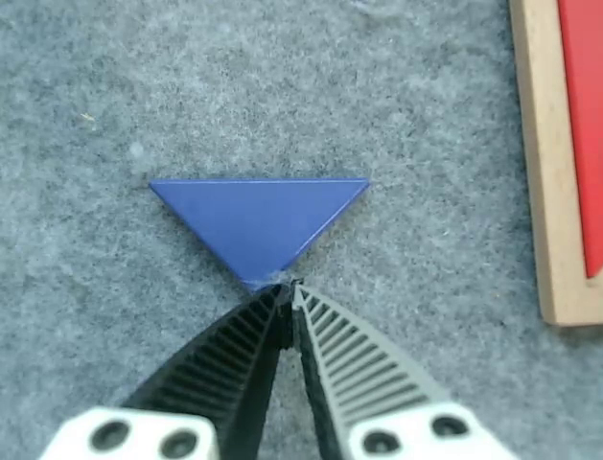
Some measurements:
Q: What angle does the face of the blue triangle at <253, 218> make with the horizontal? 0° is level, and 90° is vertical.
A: 1 degree
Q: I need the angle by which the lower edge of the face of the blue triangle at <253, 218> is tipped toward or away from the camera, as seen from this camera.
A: 3 degrees toward
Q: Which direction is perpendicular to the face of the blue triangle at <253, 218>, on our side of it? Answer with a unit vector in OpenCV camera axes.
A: [-0.04, -0.03, -1.00]
